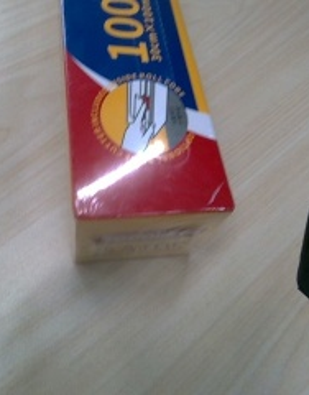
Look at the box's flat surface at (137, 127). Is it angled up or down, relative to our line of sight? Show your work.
Normal (right, down, forward): x=0.23, y=-0.38, z=-0.89
Result: up
